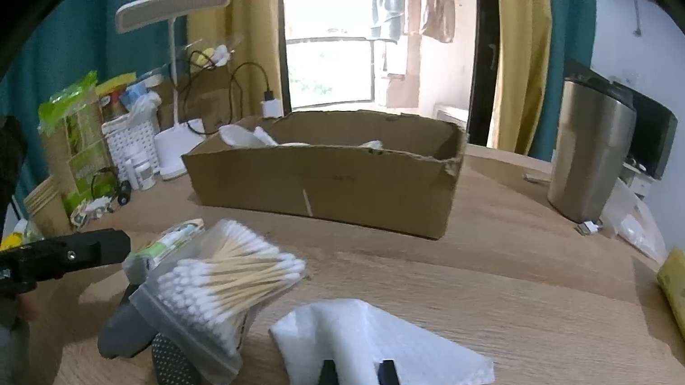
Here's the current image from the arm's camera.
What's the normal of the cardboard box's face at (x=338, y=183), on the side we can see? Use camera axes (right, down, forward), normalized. (-0.36, 0.56, -0.75)
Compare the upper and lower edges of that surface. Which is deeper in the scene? the lower edge
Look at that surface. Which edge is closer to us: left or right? the right edge
